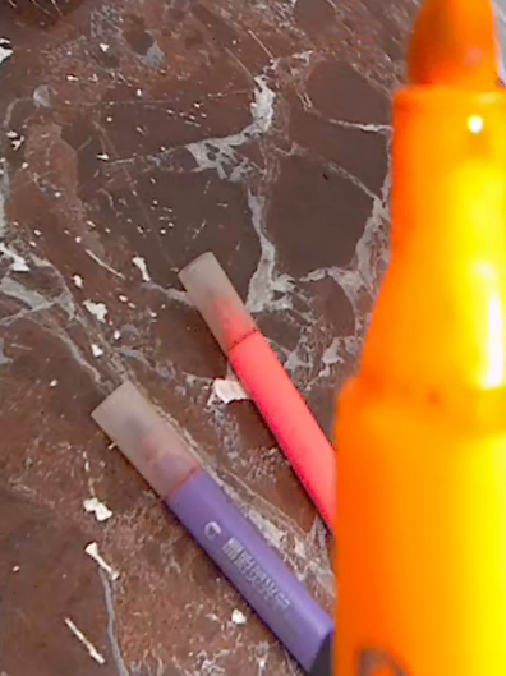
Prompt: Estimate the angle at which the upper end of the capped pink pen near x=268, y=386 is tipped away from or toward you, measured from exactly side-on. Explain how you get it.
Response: Ends: upper x=192, y=260; lower x=345, y=514
Axis, lower to upper (right, down, forward): x=-0.54, y=-0.83, z=0.18
Result: Away by 8 degrees.

